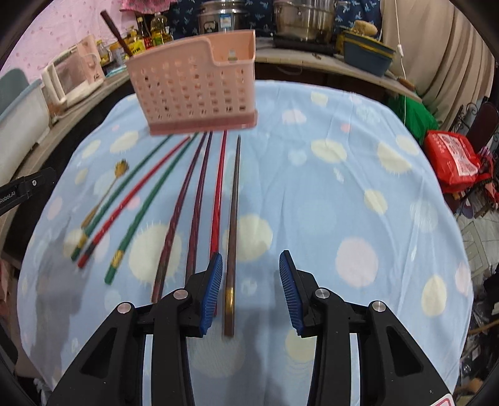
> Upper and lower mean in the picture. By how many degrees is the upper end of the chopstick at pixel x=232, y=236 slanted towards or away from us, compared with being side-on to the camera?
34° away from us
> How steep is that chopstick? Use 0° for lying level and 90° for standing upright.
1°
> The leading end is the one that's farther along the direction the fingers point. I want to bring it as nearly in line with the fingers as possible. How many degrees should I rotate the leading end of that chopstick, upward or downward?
Turn it 42° downward
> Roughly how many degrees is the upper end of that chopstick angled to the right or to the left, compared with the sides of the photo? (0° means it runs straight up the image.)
3° to the right
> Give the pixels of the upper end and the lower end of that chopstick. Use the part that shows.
x=239, y=135 and x=229, y=336
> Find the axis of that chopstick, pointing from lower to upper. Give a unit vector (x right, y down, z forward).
(0.01, -0.82, 0.58)
